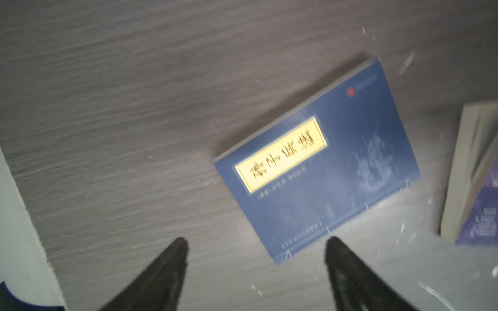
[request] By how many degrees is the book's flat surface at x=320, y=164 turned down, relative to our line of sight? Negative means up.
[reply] 15
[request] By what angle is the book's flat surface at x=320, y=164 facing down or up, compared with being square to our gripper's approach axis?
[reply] 17 deg up
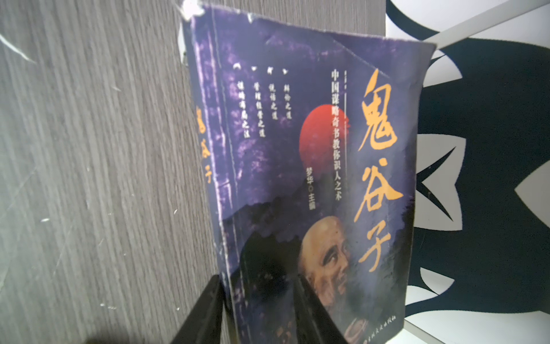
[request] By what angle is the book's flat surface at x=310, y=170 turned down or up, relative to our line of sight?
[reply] 7 deg down
